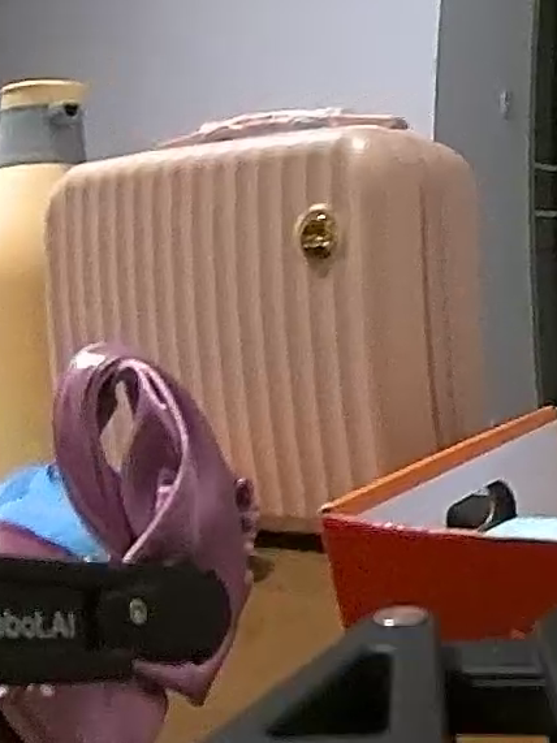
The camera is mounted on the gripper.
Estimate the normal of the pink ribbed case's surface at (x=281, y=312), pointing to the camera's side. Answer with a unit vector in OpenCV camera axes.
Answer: [-0.56, 0.15, -0.82]
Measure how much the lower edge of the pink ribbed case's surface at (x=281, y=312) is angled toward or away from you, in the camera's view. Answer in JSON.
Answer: {"direction": "away", "degrees": 6}
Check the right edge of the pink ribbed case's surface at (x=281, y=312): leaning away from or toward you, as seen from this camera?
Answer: Toward
